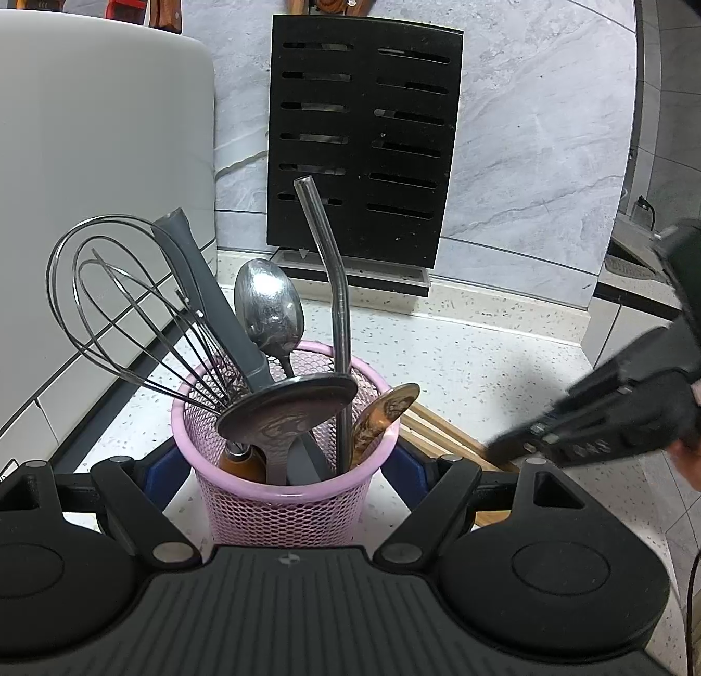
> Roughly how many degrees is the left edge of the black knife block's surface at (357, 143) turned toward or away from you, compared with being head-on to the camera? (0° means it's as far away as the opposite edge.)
Away by 8 deg.
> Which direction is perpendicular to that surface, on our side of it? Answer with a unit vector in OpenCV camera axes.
x=-0.17, y=0.48, z=-0.86
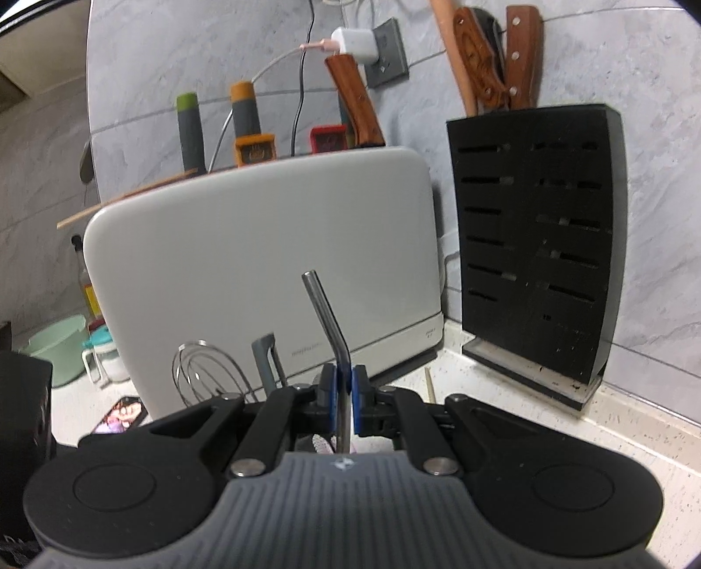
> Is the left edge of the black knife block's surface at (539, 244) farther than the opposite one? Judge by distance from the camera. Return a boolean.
True
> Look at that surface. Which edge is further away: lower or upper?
Lower.
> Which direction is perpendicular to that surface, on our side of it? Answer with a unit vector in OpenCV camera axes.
x=-0.86, y=0.28, z=-0.42
